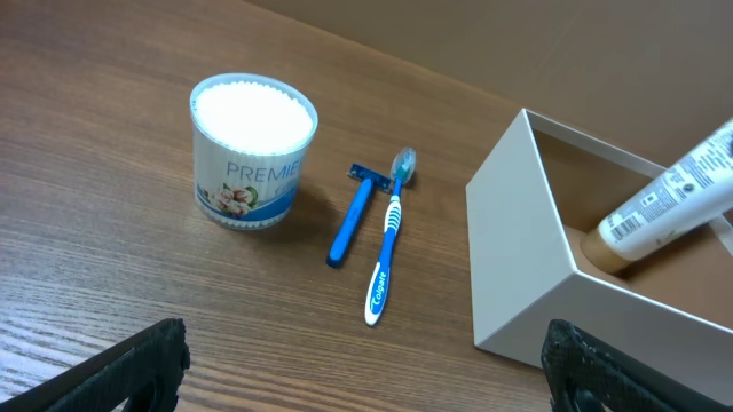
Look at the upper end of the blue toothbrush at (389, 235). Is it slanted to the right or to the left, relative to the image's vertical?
right
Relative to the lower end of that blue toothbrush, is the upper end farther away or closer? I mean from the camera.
farther away
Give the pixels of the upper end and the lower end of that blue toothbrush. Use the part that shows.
(406, 147) and (372, 326)
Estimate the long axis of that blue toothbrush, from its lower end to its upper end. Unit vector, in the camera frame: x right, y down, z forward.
x=0.18, y=-0.68, z=0.71
